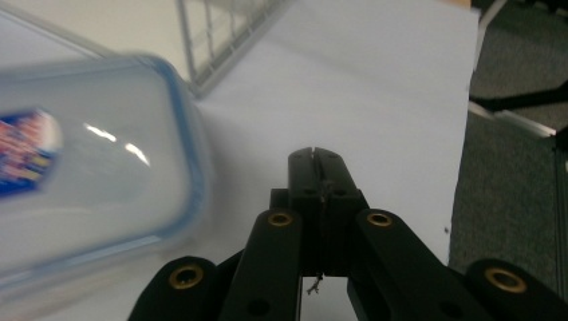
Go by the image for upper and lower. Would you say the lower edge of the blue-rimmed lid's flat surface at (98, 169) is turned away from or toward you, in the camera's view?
toward
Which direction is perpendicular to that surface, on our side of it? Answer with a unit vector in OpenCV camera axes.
x=0.12, y=-0.53, z=-0.84
